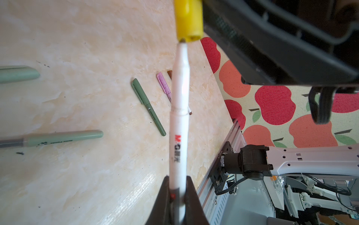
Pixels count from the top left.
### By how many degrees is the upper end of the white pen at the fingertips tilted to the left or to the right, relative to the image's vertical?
2° right

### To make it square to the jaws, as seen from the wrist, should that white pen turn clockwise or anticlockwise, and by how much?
turn it 2° anticlockwise

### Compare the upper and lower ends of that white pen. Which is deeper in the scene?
lower

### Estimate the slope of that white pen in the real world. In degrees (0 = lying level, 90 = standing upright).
26°

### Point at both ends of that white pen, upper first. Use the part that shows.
181,41 and 176,224

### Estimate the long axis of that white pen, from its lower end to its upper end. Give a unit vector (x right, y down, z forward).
(0.03, -0.97, -0.26)

